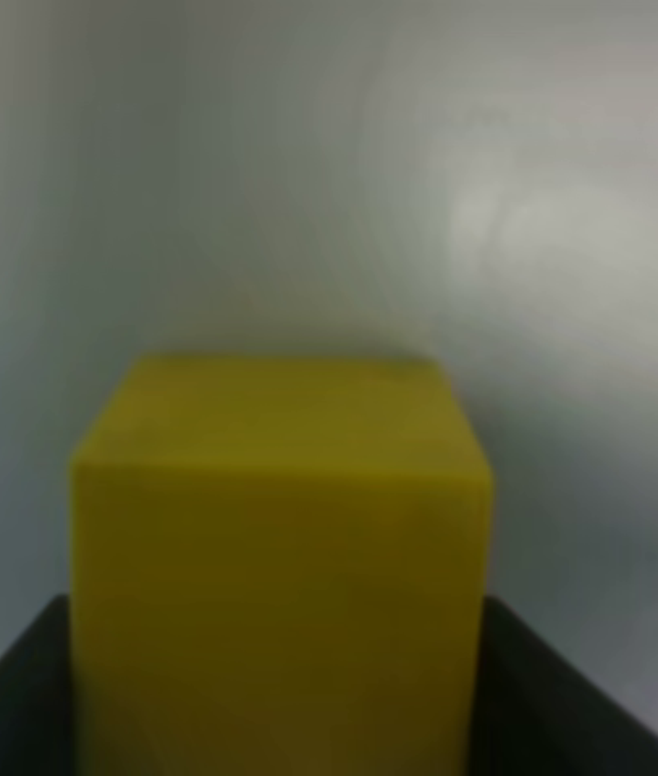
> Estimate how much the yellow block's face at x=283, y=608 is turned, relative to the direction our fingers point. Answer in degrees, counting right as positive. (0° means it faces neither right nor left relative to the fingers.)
-2
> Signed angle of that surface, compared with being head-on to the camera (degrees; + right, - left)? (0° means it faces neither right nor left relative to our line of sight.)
0
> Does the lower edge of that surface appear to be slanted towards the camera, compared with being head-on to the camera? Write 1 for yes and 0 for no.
0
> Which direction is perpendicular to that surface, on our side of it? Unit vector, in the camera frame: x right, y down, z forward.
x=0.04, y=0.21, z=-0.98
